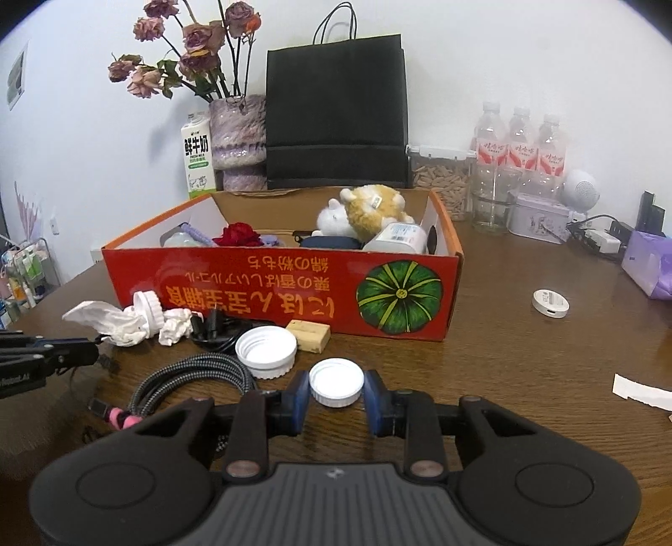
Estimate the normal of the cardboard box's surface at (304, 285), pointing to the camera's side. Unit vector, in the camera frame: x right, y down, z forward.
[-0.19, 0.46, -0.87]
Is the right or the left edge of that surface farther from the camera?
The left edge
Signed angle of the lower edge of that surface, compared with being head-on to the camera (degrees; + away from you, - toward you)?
31
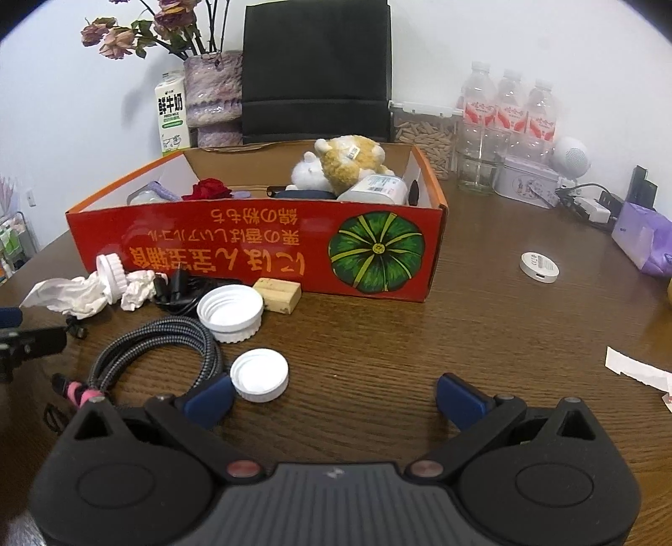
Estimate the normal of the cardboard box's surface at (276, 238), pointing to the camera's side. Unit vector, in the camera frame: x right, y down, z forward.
[-0.14, 0.57, -0.81]
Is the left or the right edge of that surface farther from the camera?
The left edge
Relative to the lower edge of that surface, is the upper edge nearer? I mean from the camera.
Yes
